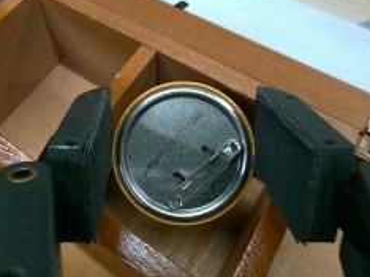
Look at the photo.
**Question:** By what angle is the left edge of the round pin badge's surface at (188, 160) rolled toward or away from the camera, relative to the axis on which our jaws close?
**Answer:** 4° away

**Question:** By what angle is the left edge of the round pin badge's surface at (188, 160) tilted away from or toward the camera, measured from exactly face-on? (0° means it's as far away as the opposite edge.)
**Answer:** 2° toward

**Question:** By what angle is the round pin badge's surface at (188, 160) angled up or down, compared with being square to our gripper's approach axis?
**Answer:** 30° up

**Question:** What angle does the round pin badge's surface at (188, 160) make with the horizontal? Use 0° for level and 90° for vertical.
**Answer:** 18°

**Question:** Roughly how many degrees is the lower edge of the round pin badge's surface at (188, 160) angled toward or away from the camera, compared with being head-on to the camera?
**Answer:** 0°

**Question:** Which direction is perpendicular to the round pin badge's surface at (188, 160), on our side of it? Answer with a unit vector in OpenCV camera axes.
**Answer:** [0.03, -0.07, -1.00]

